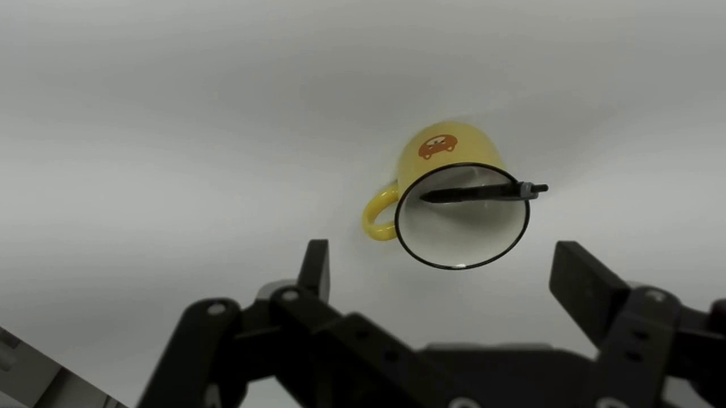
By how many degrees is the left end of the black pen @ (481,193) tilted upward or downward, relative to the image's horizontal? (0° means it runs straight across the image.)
Downward by 4°.
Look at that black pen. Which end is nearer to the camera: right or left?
The right end.
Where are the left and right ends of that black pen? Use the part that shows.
(419,197) and (548,189)
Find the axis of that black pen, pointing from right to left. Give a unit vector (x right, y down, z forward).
[-0.44, 0.02, 0.90]
